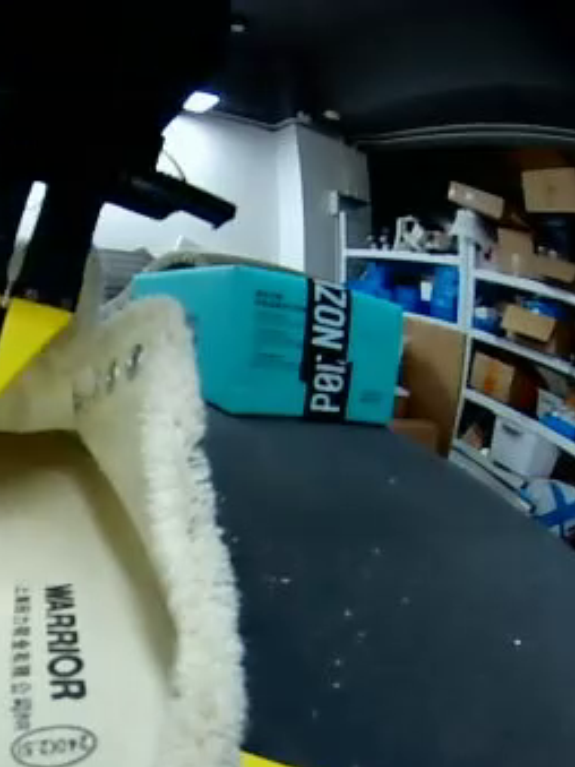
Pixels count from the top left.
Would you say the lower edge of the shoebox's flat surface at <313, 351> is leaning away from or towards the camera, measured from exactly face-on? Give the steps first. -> Normal (right, down, forward): [0.54, 0.21, -0.82]
Result: Away
